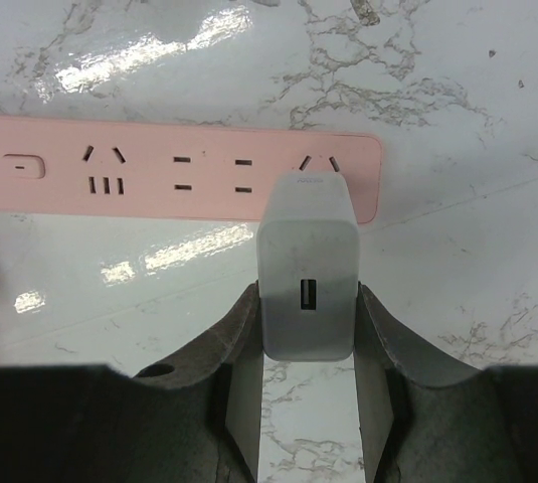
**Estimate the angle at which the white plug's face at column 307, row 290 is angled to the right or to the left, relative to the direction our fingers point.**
0 degrees

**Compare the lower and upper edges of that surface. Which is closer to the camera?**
the upper edge

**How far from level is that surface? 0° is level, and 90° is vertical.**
7 degrees

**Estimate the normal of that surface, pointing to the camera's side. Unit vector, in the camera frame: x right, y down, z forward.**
(-0.10, 0.40, -0.91)

